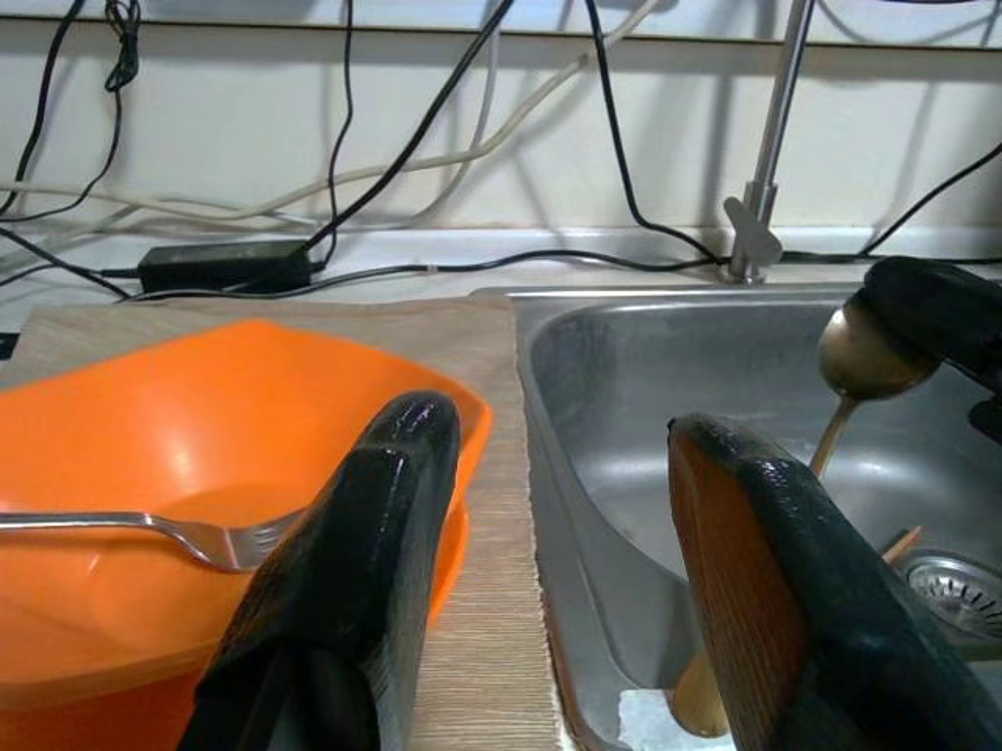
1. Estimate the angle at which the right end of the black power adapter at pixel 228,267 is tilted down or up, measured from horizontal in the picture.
Down by 1°
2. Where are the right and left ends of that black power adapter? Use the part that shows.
311,269 and 137,266
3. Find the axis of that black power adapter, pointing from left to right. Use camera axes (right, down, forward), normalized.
[0.98, -0.02, 0.19]
